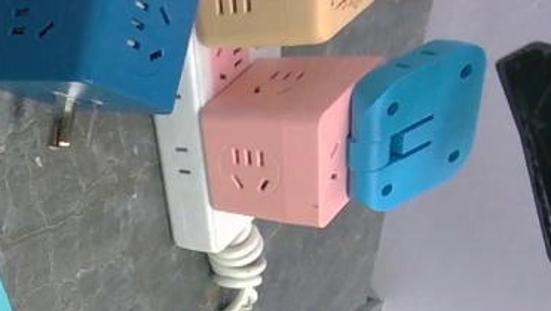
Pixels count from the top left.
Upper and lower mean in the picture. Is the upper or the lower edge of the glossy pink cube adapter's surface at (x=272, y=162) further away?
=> Lower
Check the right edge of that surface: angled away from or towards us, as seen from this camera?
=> Towards
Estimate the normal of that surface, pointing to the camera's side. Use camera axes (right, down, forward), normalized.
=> [-0.46, 0.45, -0.77]
